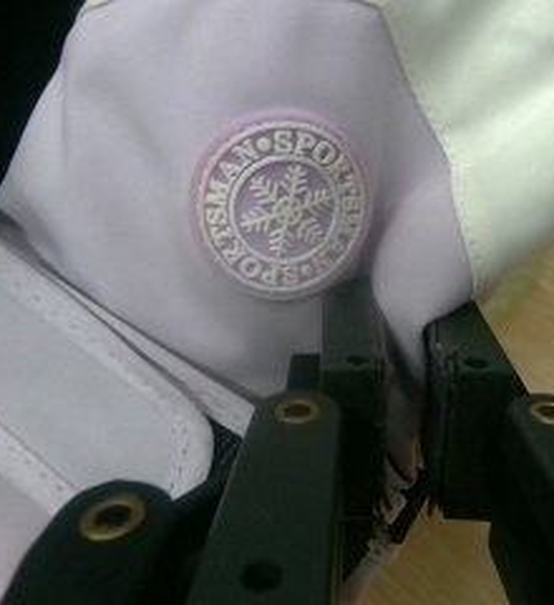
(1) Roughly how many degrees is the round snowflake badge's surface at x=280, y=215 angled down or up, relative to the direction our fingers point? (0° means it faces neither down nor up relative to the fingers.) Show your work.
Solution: Normal (right, down, forward): x=-0.01, y=0.33, z=-0.95
Fingers: x=0.10, y=-0.31, z=0.95
Result: 1 degree down
